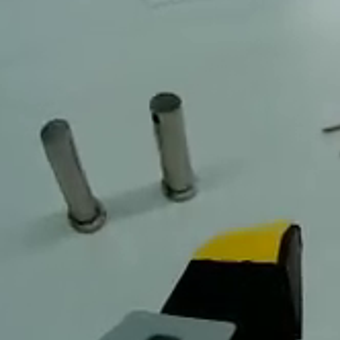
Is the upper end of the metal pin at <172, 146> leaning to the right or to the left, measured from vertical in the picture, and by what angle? left by 10°
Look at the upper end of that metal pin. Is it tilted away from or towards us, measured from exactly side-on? towards
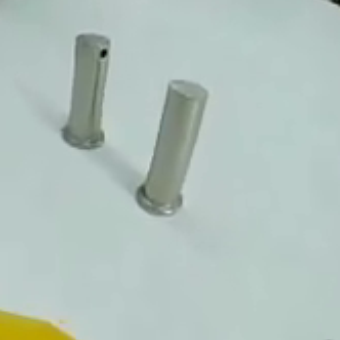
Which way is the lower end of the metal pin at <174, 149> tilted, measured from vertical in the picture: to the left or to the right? left
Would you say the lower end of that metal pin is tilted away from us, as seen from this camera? yes
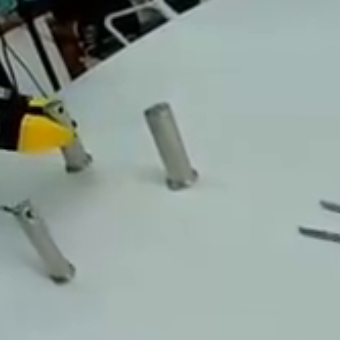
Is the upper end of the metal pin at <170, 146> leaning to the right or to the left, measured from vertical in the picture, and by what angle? left by 20°
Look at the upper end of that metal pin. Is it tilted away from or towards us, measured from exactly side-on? towards
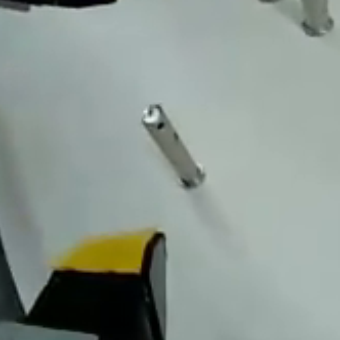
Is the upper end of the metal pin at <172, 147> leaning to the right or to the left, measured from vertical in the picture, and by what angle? left by 33°
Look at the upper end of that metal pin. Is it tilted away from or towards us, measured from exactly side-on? towards
